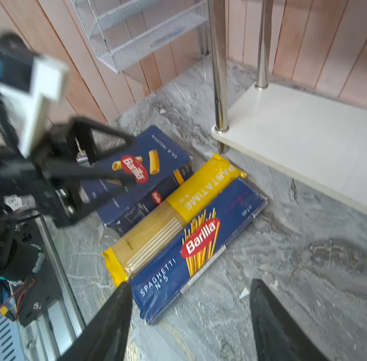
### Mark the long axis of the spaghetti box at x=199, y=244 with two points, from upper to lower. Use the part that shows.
x=255, y=187 and x=135, y=308

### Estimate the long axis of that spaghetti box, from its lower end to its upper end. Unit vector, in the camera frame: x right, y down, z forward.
x=0.75, y=-0.61, z=0.24

